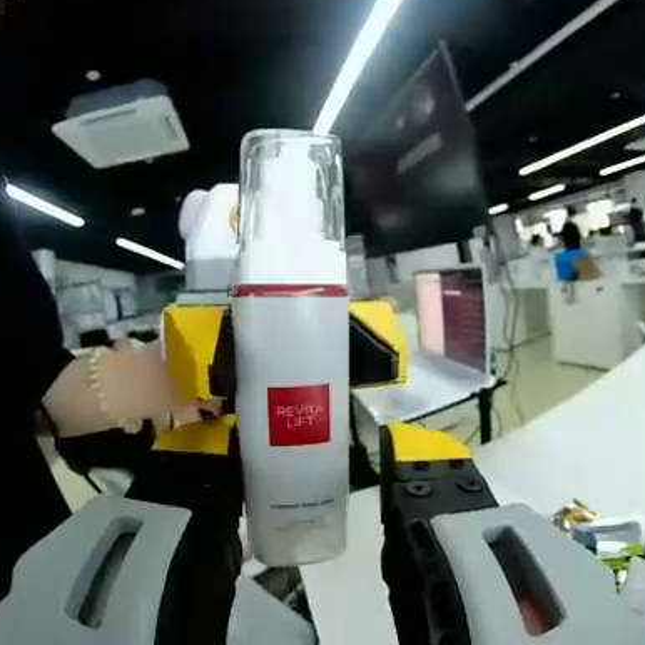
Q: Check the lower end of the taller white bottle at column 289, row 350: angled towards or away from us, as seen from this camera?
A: away
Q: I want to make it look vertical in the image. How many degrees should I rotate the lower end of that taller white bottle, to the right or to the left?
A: turn it 1 degree left
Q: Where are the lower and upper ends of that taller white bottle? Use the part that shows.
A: column 295, row 565 and column 290, row 131
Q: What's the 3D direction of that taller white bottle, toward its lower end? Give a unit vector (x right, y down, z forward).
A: x=0.00, y=0.99, z=0.11
